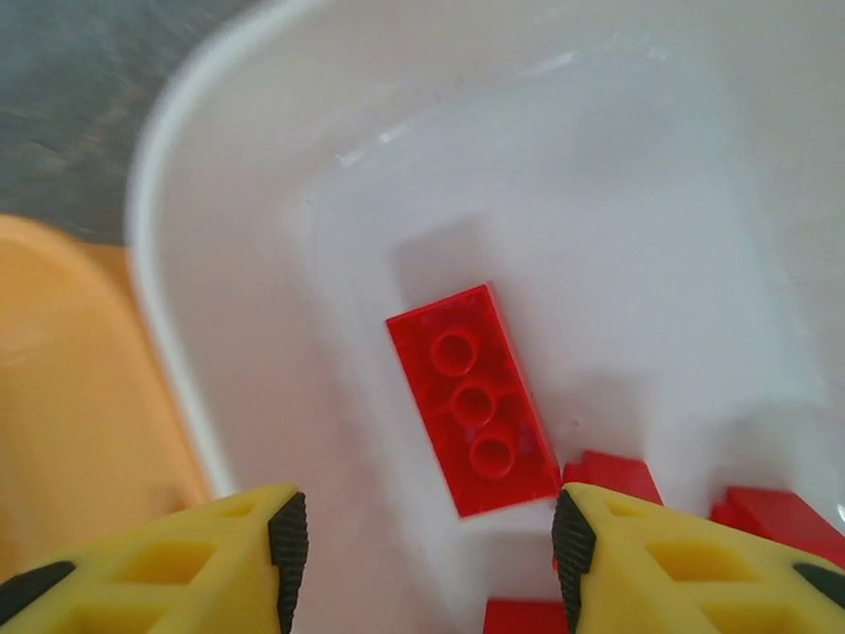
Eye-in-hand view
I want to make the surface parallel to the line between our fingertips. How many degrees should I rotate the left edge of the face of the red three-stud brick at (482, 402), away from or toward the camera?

turn it 9 degrees toward the camera

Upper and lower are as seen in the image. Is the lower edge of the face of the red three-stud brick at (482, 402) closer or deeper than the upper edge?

deeper

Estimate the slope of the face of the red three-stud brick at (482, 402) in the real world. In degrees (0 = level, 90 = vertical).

5 degrees

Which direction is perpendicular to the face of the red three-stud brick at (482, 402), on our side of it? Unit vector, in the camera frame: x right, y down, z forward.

(-0.18, 0.07, -0.98)

